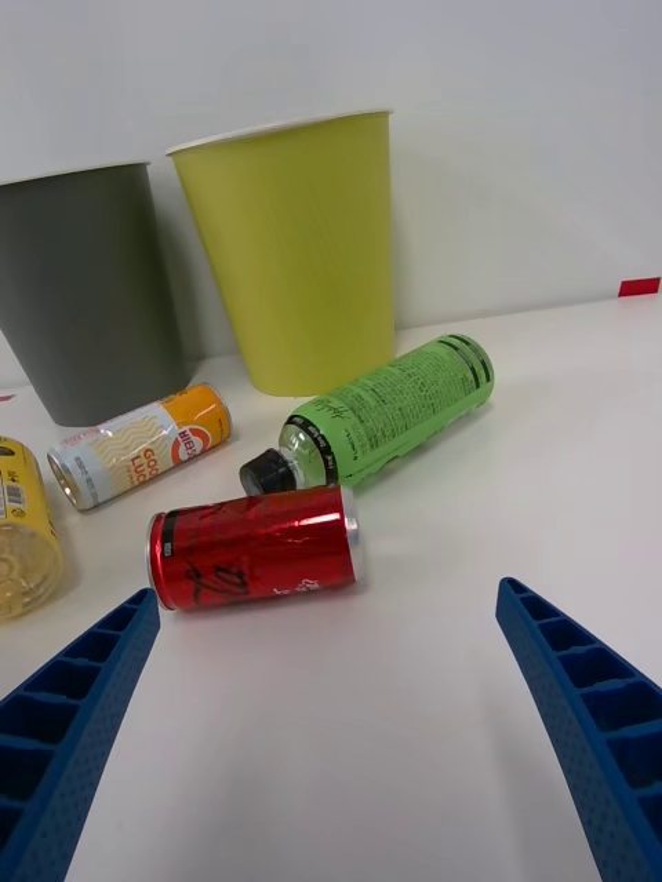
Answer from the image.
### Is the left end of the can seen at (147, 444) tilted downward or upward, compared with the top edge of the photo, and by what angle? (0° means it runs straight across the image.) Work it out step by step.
Ends: left (61, 485); right (225, 406)
Result: 26 degrees down

